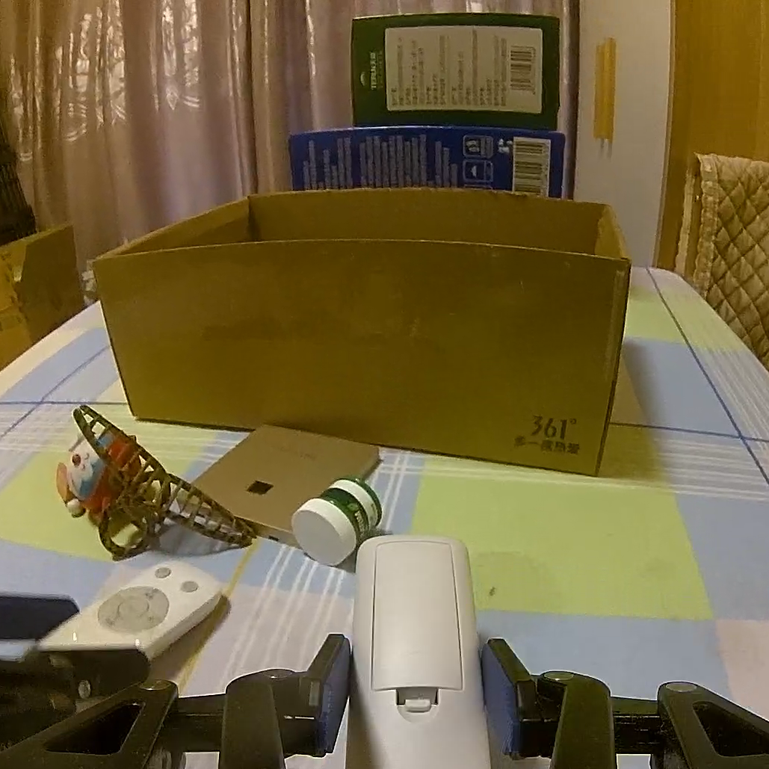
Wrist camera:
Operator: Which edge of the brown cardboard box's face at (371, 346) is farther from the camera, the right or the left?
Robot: The left edge
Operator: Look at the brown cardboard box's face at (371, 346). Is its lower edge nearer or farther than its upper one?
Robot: Farther
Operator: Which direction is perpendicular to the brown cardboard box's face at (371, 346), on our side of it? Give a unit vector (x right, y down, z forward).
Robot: x=-0.30, y=0.46, z=-0.83
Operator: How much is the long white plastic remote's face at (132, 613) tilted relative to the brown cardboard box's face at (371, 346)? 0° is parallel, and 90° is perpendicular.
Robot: 72°
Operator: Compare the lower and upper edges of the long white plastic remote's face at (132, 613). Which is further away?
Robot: The upper edge
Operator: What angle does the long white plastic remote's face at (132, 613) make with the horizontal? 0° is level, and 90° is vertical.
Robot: 18°
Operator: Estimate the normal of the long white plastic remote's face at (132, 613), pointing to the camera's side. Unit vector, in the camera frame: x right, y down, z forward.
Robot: x=0.17, y=-0.96, z=-0.22
